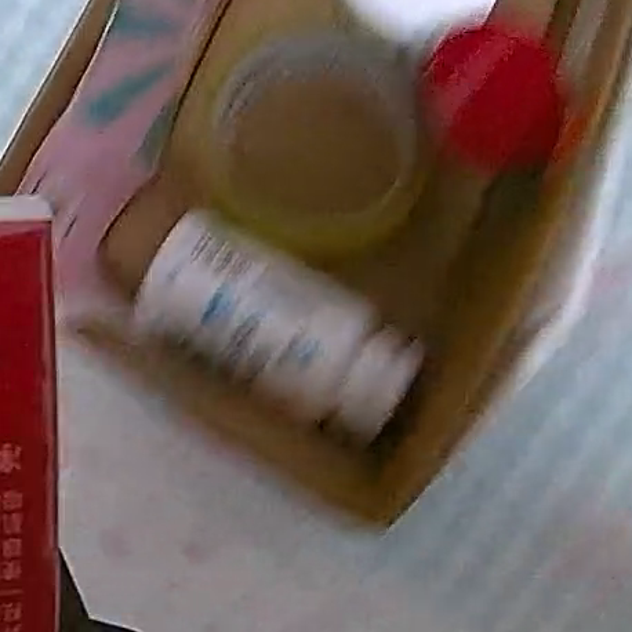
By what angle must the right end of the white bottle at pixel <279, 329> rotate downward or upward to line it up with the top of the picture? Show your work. Ends: right <398, 409>; left <156, 253>
Result: turn it 33 degrees upward
